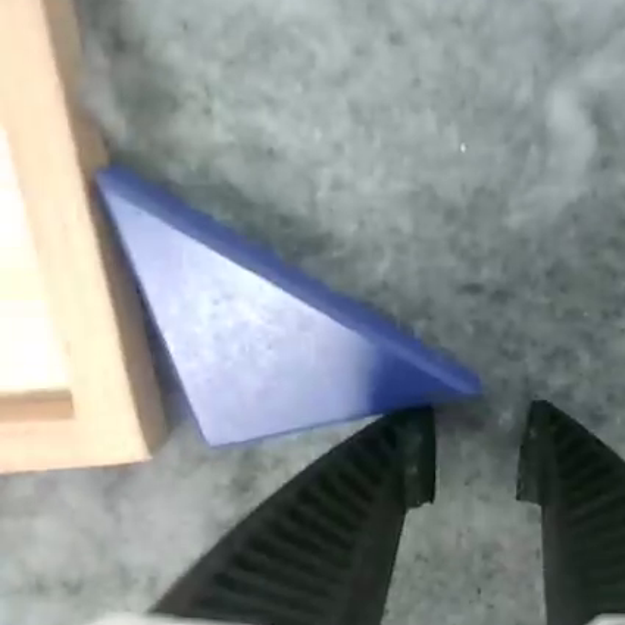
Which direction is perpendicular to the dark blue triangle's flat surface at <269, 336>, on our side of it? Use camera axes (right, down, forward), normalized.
x=-0.20, y=0.26, z=-0.94
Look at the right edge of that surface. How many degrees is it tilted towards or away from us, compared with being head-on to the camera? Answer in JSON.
{"direction": "towards", "degrees": 15}
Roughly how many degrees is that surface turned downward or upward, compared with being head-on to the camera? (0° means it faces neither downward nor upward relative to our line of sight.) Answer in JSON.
{"direction": "down", "degrees": 18}
